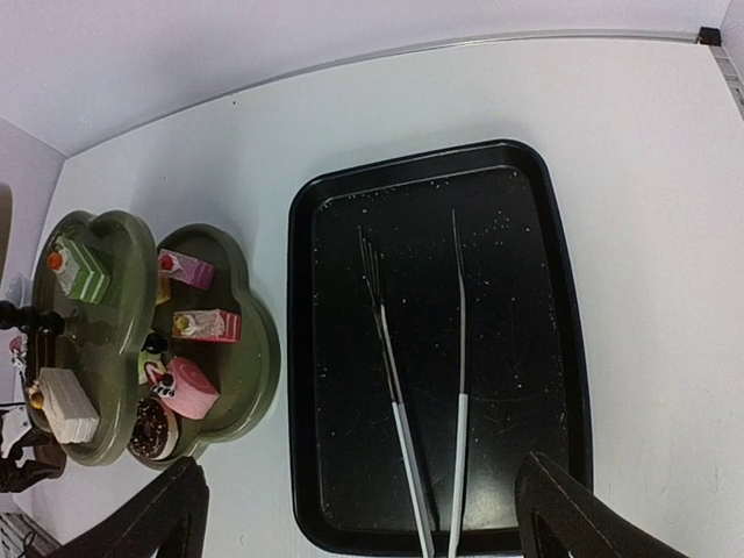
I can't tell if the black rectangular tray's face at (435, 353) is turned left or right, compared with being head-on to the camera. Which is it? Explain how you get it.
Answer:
Normal (right, down, forward): (-0.31, -0.26, -0.92)
Result: Left.
